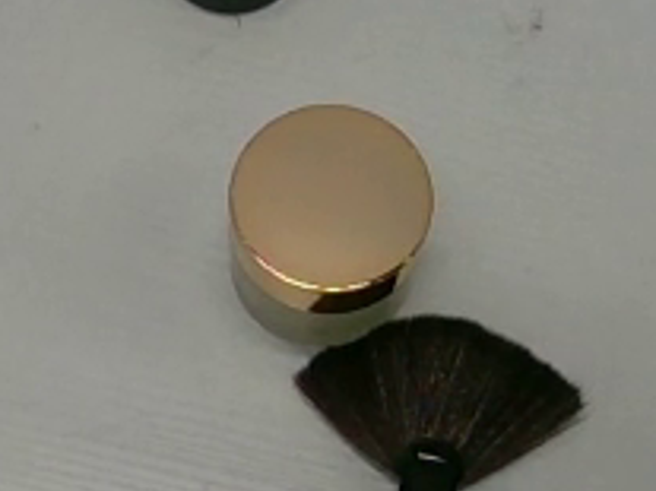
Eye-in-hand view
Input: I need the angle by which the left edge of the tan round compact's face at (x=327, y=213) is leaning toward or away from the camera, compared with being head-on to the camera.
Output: Toward the camera by 4°.
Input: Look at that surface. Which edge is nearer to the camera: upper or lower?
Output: The lower edge.
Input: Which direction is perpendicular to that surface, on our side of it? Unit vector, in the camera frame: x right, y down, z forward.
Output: (0.06, -0.37, -0.93)
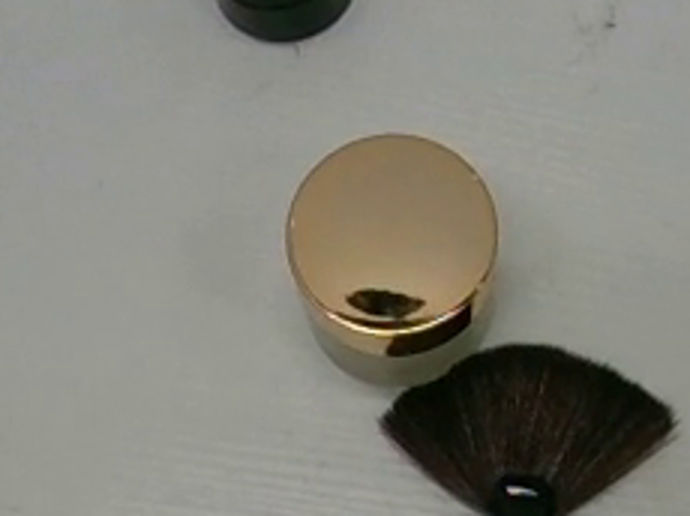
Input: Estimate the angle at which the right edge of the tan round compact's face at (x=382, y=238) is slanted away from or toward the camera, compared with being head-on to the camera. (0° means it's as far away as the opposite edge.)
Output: Toward the camera by 4°.
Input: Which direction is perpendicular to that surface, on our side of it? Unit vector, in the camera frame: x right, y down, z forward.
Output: (-0.09, -0.37, -0.93)
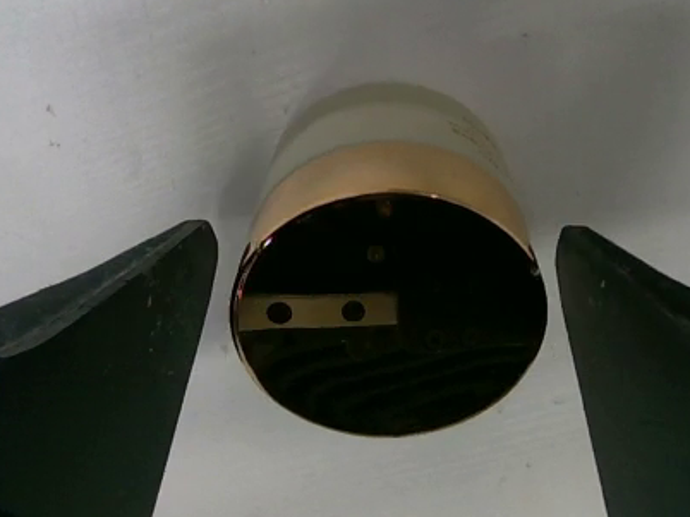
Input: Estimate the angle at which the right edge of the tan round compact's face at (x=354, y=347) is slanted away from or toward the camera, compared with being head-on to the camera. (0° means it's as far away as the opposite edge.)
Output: Toward the camera by 2°.
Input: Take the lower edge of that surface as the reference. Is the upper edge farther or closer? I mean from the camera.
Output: Closer.
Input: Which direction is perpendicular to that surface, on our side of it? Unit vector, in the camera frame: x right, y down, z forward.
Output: (-0.04, 0.42, -0.91)
